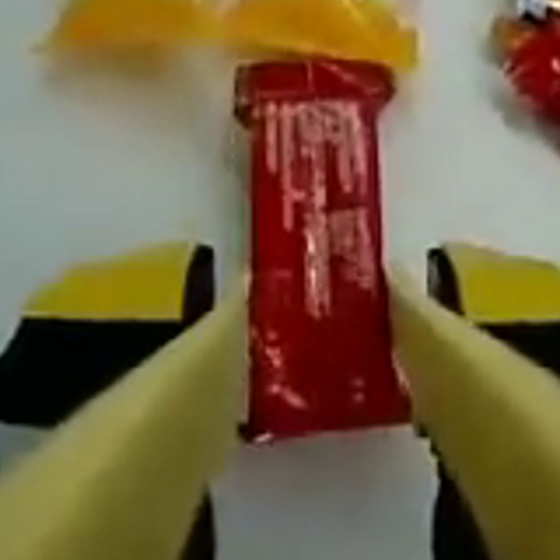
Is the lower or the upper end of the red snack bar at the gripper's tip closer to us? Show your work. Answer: Ends: lower (331, 436); upper (302, 62)
Axis, upper to lower (right, down, forward): (0.04, 0.92, -0.39)
Result: Lower
